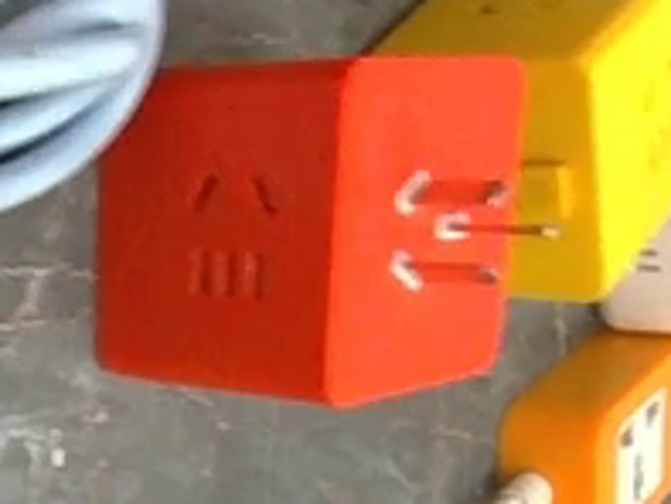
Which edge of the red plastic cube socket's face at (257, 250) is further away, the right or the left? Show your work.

Normal (right, down, forward): x=-0.58, y=0.05, z=-0.81
Result: the left edge

